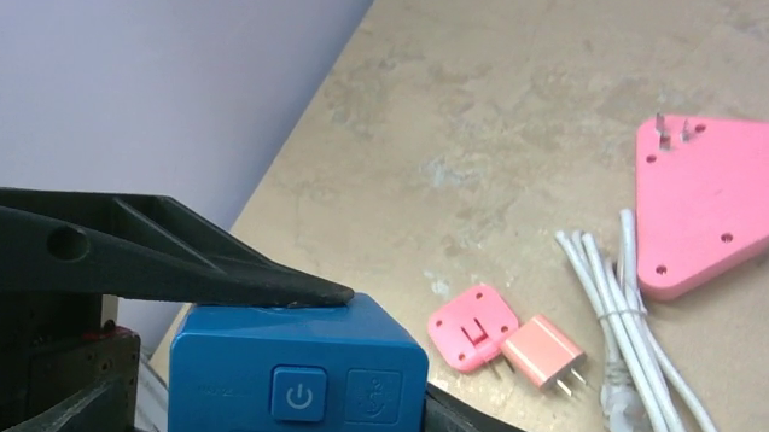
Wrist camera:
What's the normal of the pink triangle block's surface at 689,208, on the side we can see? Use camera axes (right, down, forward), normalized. [-0.40, -0.44, -0.80]
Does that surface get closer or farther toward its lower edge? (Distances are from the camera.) Closer
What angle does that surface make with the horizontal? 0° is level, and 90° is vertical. 1°
